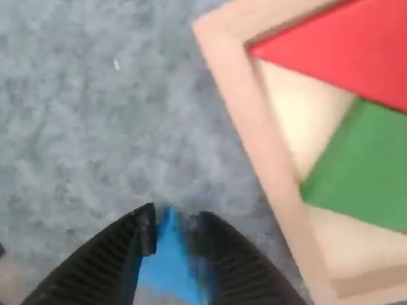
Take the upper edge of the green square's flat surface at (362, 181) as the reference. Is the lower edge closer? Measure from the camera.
No
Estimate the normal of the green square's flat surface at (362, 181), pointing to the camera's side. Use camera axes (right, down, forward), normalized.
x=-0.05, y=0.51, z=-0.86
